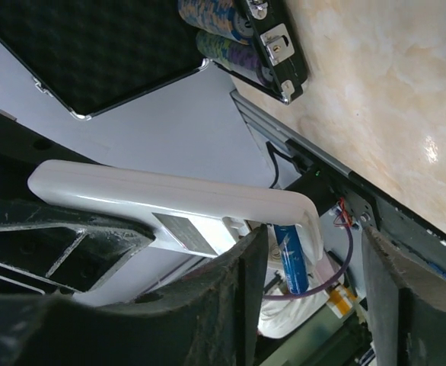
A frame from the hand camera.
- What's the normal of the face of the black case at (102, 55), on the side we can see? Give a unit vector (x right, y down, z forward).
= x=0.06, y=0.60, z=-0.79
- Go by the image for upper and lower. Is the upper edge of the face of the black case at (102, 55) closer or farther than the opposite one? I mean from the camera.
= Closer.
